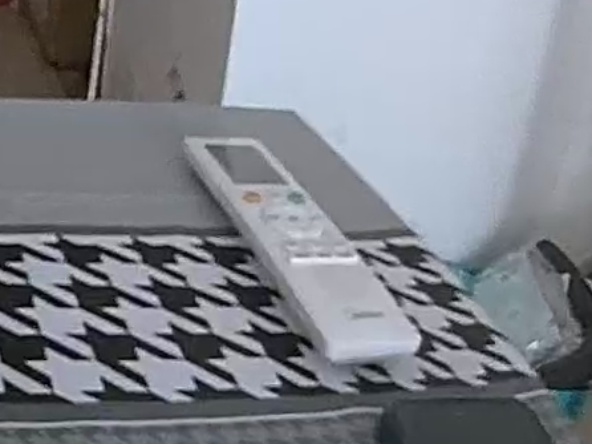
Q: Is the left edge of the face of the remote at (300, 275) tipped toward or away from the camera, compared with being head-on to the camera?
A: Toward the camera.
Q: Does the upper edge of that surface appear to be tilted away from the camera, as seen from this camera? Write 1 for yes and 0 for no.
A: 1
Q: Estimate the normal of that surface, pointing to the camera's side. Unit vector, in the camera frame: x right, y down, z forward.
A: (0.23, -0.87, -0.44)
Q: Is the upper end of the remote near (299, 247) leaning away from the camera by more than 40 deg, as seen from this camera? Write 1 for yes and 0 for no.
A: 1
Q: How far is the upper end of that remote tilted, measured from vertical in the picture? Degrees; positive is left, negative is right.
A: 37
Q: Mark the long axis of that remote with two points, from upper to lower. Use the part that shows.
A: (199, 124) and (391, 376)
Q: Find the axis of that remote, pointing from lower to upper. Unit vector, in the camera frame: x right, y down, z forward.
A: (-0.43, -0.50, 0.76)
